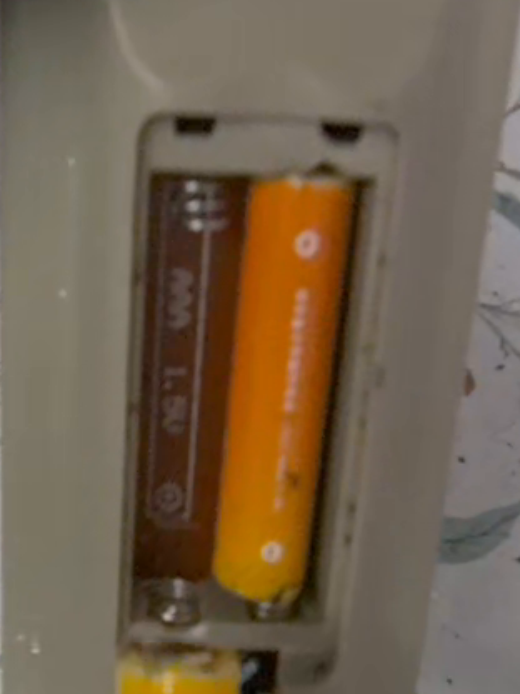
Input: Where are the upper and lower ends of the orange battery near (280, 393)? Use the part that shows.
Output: (304, 175) and (256, 607)
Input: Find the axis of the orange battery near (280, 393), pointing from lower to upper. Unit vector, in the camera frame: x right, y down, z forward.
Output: (0.10, -0.95, -0.29)
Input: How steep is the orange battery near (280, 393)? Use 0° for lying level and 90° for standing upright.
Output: 40°.
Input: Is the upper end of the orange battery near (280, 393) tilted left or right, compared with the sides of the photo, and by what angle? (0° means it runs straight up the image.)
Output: 6° right.
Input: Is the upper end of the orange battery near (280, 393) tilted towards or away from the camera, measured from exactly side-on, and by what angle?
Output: 20° towards.
